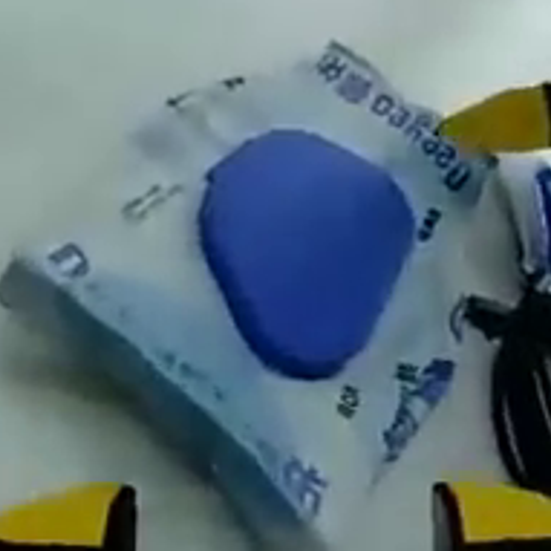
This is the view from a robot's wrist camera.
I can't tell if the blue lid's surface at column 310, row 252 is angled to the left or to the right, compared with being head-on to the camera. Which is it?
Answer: right
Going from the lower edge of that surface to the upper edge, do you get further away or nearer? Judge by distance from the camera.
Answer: further away
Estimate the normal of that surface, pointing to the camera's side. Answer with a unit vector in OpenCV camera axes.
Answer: x=0.52, y=-0.50, z=-0.69
